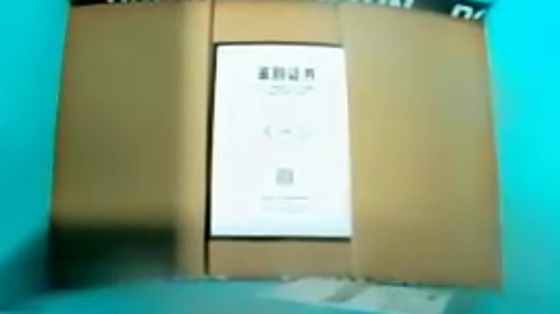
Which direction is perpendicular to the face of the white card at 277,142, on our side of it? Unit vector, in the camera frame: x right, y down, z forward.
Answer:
[0.01, -0.20, -0.98]
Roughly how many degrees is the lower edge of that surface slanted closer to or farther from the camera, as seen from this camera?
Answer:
Closer to the camera by 13 degrees.
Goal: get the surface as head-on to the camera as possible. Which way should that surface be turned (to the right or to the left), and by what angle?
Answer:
0 degrees.
